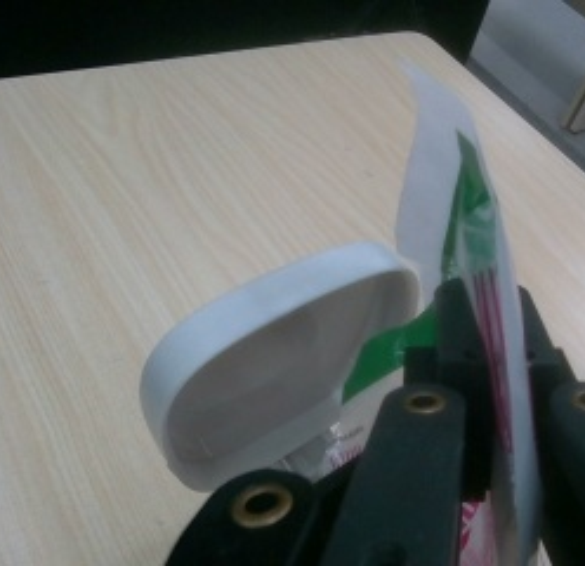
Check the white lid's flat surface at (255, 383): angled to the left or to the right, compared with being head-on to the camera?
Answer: To the right.
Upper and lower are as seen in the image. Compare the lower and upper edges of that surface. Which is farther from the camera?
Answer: The lower edge.
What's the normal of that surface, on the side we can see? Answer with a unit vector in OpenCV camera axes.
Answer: (0.57, 0.67, -0.47)
